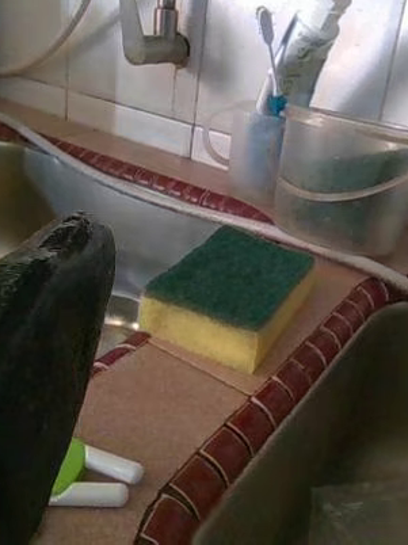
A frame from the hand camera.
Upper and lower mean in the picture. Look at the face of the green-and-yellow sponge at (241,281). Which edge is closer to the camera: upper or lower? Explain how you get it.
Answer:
Normal (right, down, forward): [0.08, -0.85, -0.51]
Result: lower
